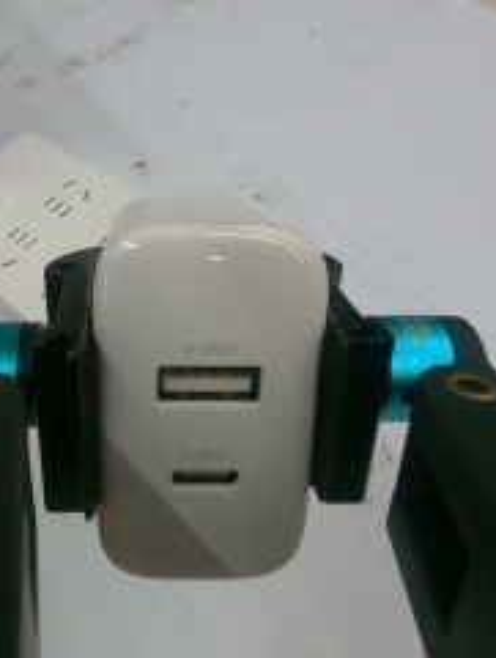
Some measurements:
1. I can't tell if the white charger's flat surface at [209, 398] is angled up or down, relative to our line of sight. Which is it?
Down.
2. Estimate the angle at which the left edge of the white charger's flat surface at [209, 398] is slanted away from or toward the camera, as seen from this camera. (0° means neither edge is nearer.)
Toward by 5 degrees.
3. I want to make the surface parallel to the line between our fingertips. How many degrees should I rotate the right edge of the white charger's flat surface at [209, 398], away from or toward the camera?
Turn it away from the camera by 2 degrees.
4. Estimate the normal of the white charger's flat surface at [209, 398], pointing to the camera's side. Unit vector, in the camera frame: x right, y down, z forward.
(0.15, 0.28, -0.95)
